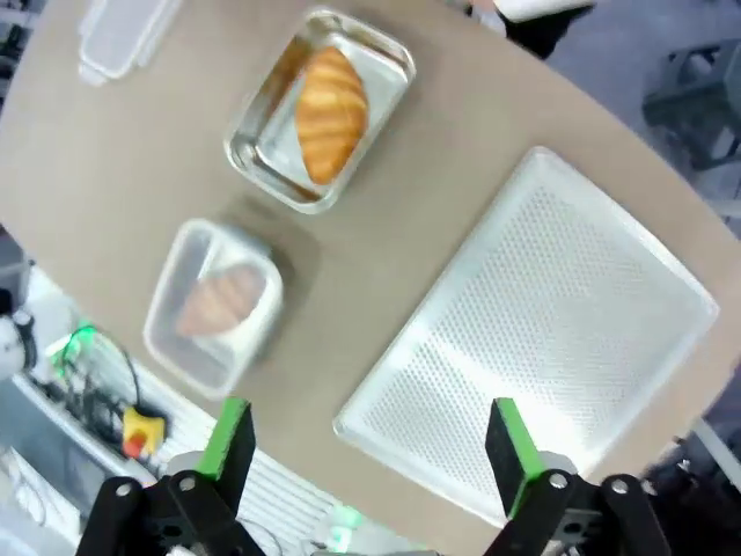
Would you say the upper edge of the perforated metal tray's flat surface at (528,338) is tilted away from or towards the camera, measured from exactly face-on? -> towards
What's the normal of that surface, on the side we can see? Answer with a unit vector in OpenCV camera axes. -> (-0.18, 0.23, -0.96)
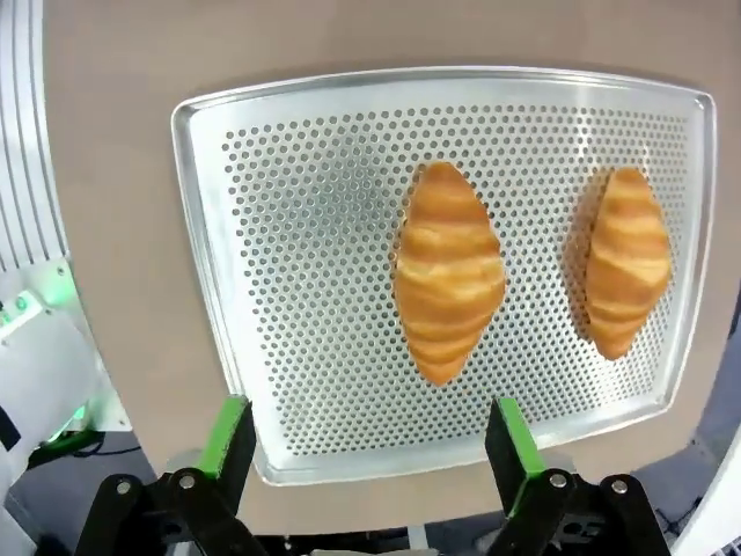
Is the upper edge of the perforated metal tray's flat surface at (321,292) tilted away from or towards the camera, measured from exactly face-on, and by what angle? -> towards by 22 degrees
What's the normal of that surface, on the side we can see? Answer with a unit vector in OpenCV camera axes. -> (0.06, 0.34, -0.94)
